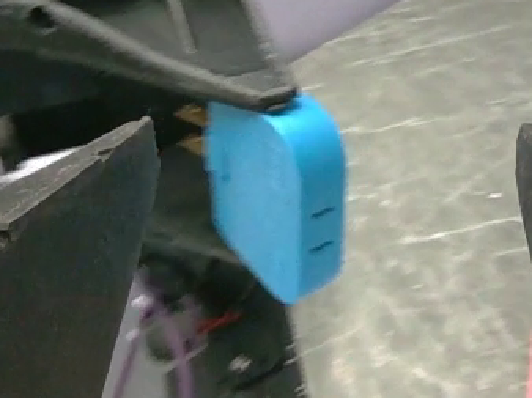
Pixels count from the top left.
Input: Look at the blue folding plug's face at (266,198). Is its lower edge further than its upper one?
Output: yes
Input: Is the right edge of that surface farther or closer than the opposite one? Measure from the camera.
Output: closer
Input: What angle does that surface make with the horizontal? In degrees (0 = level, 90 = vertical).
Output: 59 degrees
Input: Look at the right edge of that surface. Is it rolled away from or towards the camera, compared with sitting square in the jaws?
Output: towards
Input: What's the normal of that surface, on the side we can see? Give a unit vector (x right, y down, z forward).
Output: [-0.84, 0.36, -0.40]
